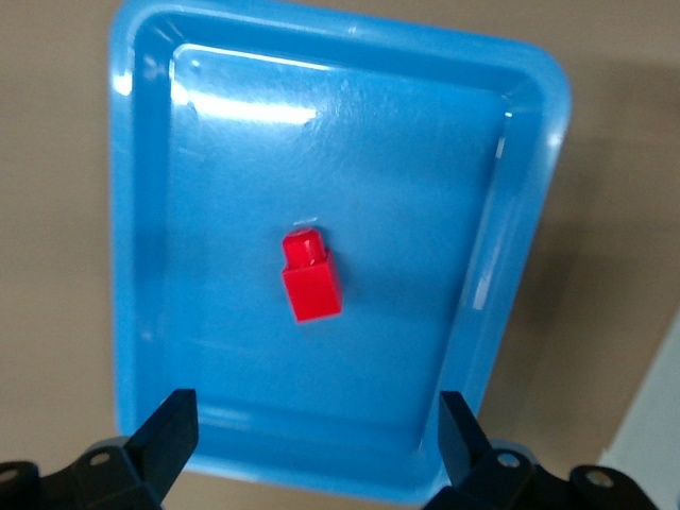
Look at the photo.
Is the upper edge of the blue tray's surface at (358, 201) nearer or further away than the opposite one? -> Nearer
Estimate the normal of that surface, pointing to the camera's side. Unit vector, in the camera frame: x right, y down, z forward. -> x=-0.03, y=0.30, z=-0.95
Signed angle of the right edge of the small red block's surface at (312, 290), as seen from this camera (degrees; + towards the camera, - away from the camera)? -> 6
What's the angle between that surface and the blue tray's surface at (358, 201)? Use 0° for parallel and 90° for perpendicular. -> 2°
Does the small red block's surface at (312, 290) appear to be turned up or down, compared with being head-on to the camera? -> Down
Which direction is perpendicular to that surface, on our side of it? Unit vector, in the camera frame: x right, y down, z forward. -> x=-0.04, y=0.27, z=-0.96
